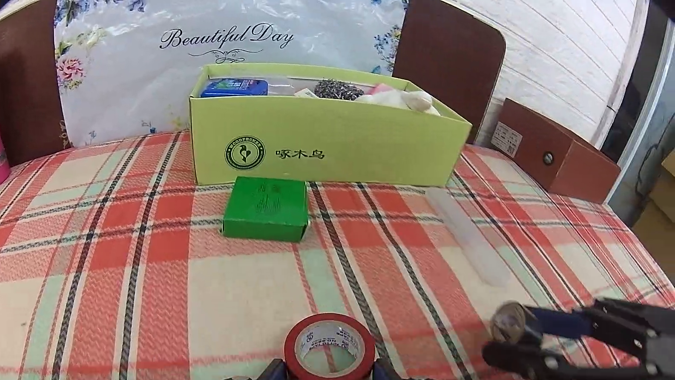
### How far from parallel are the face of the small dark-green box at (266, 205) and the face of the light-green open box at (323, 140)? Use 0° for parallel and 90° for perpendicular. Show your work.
Normal (right, down, forward): [0.17, -0.80, -0.57]
Other normal: [0.26, 0.58, -0.77]
Result: 89°

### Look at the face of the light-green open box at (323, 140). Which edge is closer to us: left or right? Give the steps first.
Normal (right, down, forward): [0.26, 0.58, -0.77]
Result: The left edge

